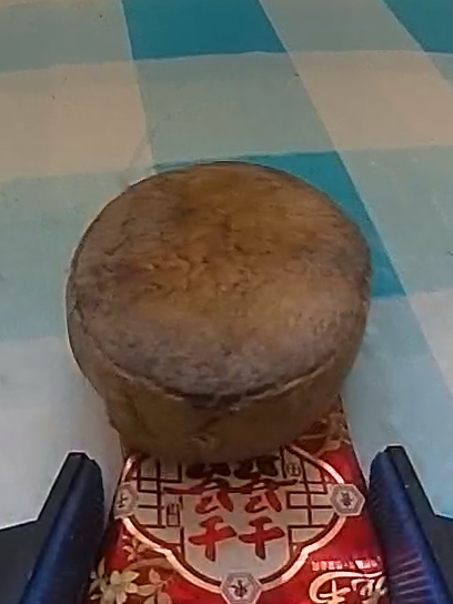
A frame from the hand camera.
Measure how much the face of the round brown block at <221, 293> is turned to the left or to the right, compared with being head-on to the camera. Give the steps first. Normal (right, down, forward): x=0.00, y=-0.63, z=-0.77
Result: To the left by 1 degree.
